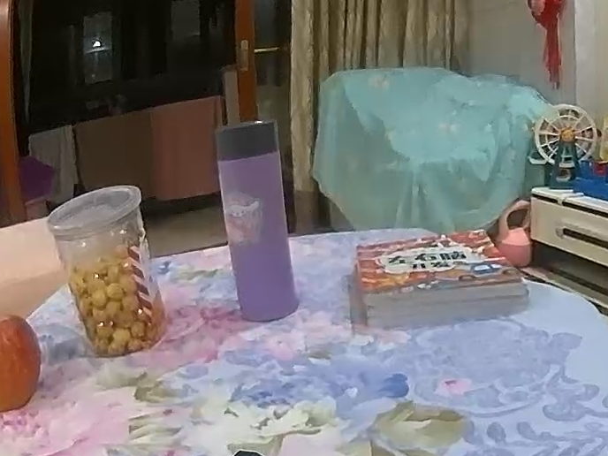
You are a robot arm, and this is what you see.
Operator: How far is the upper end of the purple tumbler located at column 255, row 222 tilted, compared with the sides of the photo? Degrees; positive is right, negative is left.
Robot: -8
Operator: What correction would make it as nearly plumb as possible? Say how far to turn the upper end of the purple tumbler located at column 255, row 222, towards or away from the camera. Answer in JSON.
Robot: {"turn": "towards", "degrees": 1}
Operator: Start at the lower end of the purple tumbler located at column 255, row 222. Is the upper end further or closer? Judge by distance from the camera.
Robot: closer
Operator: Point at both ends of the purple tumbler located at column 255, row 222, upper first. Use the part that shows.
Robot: column 243, row 123 and column 271, row 320
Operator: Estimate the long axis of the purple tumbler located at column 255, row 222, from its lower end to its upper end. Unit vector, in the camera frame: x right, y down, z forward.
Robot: (-0.13, -0.97, -0.22)
